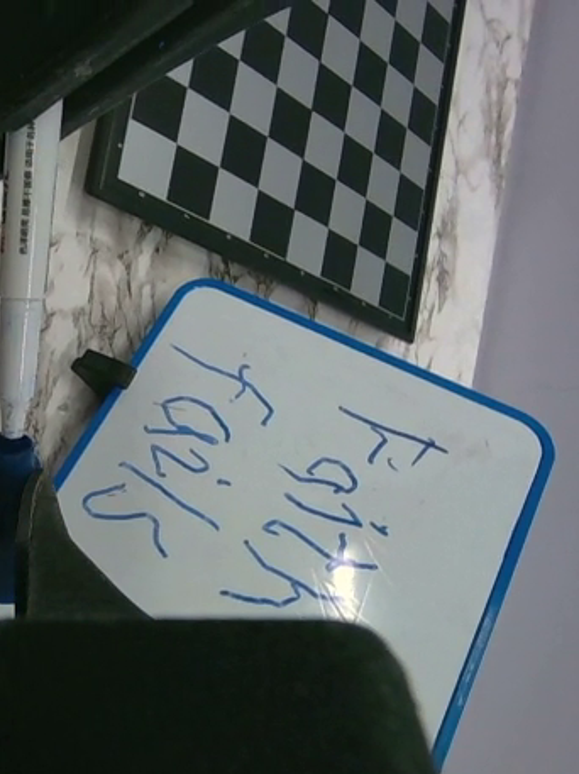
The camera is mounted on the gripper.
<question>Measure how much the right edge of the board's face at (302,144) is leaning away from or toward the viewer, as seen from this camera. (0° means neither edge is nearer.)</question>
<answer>Away by 53°.</answer>
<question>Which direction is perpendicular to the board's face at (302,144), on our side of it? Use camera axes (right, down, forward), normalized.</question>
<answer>(0.78, 0.01, -0.63)</answer>
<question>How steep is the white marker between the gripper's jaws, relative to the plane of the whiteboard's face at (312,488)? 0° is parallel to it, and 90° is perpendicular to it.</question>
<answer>39°.</answer>
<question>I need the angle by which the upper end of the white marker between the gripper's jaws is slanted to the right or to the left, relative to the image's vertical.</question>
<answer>Right by 4°.</answer>
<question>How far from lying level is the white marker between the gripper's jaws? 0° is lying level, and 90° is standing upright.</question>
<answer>13°.</answer>
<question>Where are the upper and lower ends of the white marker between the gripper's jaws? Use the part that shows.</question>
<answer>(36,100) and (12,438)</answer>
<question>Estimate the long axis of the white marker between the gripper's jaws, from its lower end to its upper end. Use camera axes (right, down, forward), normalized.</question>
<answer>(0.16, -0.97, -0.18)</answer>
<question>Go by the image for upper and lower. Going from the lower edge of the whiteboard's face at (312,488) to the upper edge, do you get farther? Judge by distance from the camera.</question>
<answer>Yep.</answer>
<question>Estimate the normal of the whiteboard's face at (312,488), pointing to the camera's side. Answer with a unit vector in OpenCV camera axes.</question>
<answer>(0.22, -0.46, -0.86)</answer>
